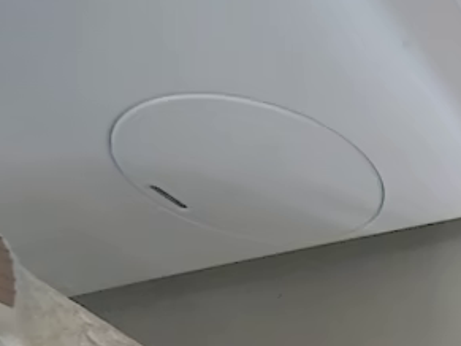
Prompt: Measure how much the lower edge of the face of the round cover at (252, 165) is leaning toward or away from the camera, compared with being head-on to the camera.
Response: 58 degrees away.

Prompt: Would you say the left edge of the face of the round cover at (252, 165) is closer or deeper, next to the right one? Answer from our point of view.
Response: Deeper.

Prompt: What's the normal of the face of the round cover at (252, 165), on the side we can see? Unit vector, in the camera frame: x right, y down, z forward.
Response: [-0.17, 0.84, -0.51]

